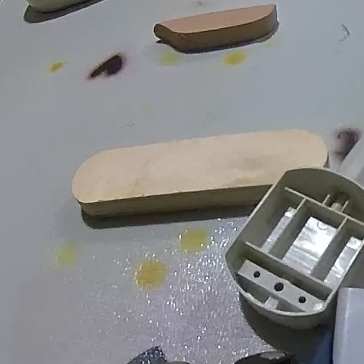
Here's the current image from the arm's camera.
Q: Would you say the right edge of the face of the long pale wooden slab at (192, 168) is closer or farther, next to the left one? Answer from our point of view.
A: closer
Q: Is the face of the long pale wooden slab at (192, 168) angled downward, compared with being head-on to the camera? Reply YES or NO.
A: NO
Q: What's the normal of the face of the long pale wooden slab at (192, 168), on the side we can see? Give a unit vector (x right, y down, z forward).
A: (-0.32, -0.62, -0.72)
